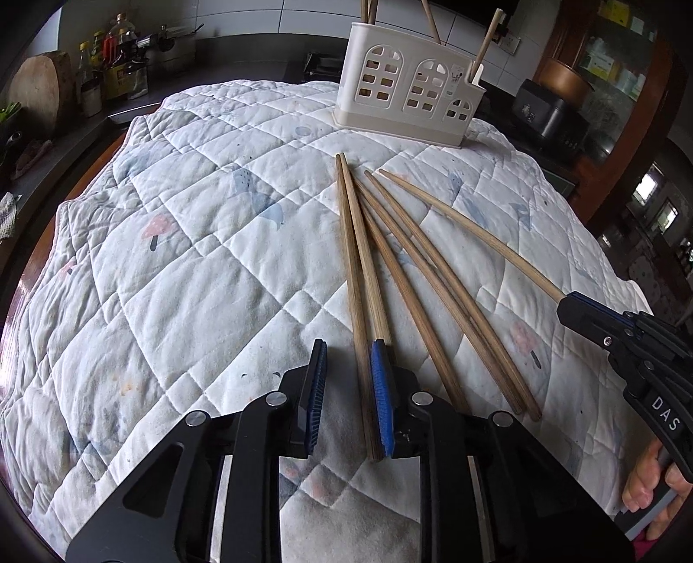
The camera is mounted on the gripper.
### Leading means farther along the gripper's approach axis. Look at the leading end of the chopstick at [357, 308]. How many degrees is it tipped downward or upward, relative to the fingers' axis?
40 deg up

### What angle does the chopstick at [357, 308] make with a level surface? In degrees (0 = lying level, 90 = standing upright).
0 deg

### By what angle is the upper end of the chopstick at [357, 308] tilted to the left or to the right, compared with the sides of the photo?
7 deg left

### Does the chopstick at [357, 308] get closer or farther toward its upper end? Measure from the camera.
Farther

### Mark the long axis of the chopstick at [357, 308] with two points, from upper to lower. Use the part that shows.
[338, 155] and [374, 461]

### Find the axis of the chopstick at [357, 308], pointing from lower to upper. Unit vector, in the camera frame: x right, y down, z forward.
(-0.08, -0.82, 0.57)

